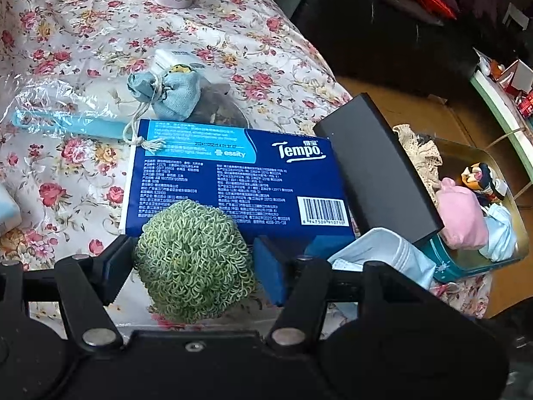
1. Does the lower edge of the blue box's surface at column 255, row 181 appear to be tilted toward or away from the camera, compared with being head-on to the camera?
Toward
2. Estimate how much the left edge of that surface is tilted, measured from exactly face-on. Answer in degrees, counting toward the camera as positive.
19
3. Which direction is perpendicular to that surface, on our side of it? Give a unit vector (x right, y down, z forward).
[0.31, -0.50, -0.81]
